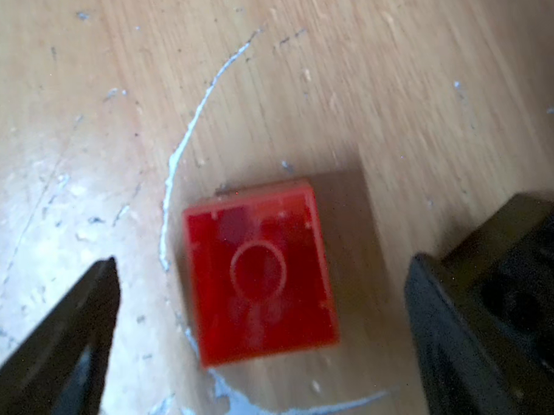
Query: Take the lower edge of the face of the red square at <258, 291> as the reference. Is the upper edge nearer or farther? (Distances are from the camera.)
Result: Nearer.
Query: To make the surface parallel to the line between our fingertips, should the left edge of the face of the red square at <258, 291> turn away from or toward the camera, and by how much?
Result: Turn it 1 deg toward the camera.
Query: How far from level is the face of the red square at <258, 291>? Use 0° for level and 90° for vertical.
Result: 3 deg.
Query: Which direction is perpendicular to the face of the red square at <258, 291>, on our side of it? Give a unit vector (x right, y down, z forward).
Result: [0.03, 0.12, -0.99]
